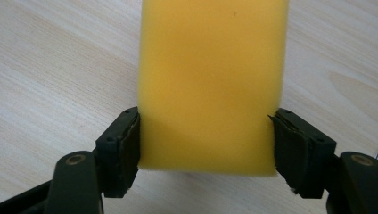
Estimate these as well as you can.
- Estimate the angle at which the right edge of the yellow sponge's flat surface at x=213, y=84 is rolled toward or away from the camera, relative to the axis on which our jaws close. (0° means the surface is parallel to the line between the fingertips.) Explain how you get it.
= Normal (right, down, forward): (-0.04, 0.04, -1.00)
Line between the fingertips: (1.00, 0.01, 0.01)
Result: 3 degrees toward.
